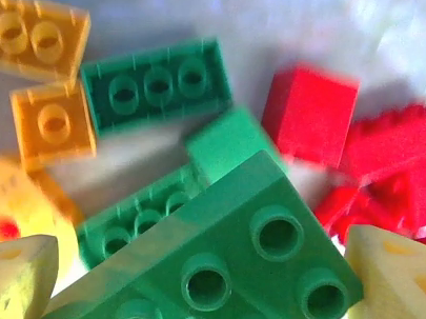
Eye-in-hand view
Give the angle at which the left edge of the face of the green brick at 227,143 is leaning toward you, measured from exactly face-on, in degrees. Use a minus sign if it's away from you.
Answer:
10
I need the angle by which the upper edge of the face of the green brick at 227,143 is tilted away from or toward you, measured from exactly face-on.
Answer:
toward by 3°
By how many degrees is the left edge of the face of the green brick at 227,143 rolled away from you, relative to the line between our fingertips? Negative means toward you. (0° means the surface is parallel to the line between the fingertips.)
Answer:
-6
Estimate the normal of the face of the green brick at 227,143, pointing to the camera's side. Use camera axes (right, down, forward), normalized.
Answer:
x=0.15, y=0.08, z=-0.99
